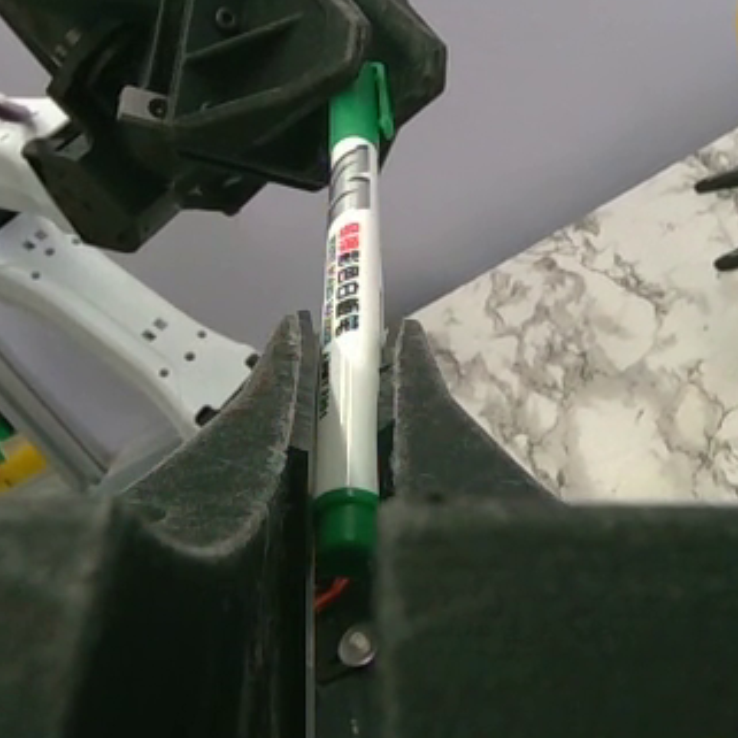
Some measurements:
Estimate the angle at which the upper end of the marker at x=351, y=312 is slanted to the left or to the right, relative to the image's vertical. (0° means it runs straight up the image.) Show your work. Ends: upper x=360, y=64; lower x=342, y=573
Result: To the right by 2 degrees
